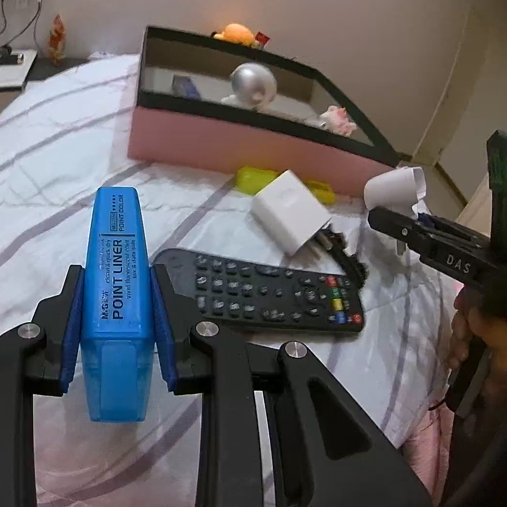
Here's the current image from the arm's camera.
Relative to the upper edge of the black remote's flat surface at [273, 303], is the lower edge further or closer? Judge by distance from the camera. Closer.
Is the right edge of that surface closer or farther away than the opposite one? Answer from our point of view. Farther away.
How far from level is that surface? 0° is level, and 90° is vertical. 3 degrees.
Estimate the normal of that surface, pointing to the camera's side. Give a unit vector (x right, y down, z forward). (0.44, -0.60, -0.67)
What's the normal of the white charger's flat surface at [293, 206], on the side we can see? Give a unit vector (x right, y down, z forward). (0.20, -0.33, -0.92)
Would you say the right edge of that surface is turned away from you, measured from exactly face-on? Yes.
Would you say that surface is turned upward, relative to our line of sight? Yes.
